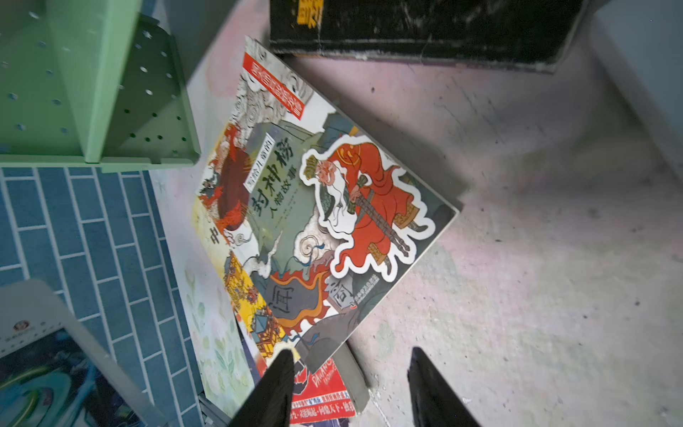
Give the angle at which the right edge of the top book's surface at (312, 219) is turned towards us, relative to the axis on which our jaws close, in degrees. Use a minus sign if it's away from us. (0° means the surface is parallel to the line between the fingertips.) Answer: 34
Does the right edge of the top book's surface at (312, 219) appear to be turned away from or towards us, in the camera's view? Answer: towards
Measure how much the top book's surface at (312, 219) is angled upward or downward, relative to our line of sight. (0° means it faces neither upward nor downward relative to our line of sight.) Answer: down by 5 deg
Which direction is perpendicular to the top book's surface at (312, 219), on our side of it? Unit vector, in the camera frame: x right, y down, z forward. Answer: x=-0.56, y=0.04, z=-0.83
